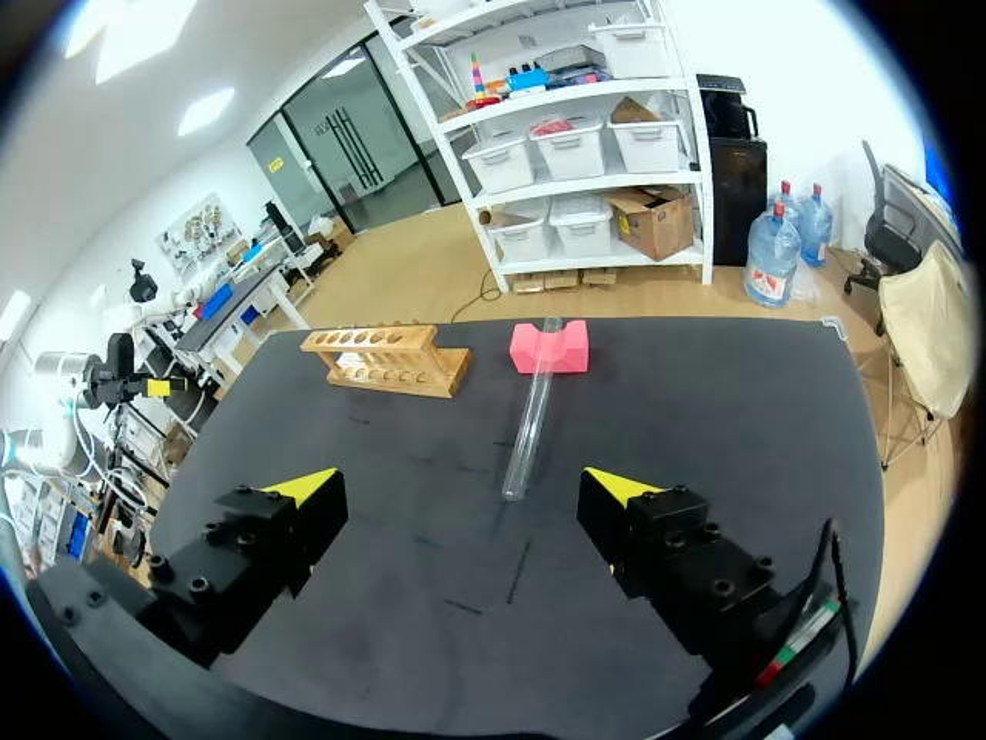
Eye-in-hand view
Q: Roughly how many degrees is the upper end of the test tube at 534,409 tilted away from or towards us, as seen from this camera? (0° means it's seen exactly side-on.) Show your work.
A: Ends: upper 551,316; lower 512,501
Axis, lower to upper (right, down, forward): (0.23, -0.88, 0.41)
Result: 21° away.
